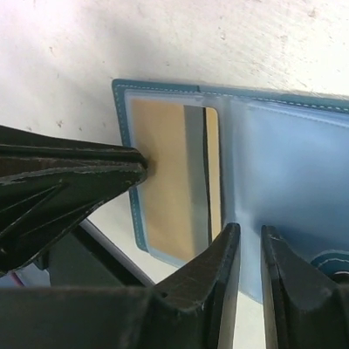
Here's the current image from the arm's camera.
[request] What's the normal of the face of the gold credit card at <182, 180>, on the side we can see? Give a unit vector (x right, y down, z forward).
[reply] [-0.72, 0.31, -0.62]
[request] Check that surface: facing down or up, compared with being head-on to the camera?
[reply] Down.
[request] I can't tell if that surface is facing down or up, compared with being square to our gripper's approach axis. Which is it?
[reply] Up.
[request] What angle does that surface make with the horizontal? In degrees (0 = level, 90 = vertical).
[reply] 0 degrees.
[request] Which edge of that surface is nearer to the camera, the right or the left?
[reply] Right.
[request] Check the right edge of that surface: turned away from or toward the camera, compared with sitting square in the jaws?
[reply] Toward.
